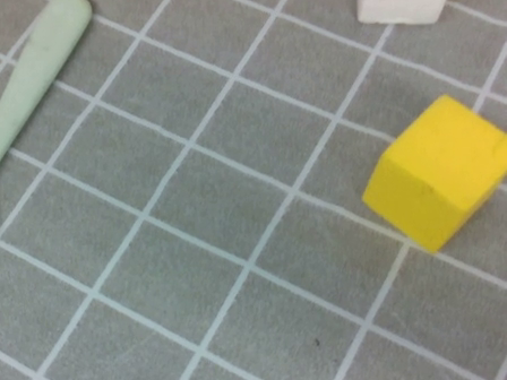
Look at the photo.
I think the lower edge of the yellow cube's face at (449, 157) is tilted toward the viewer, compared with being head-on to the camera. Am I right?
yes
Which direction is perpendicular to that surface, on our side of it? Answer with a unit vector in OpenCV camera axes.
(0.06, -0.49, -0.87)
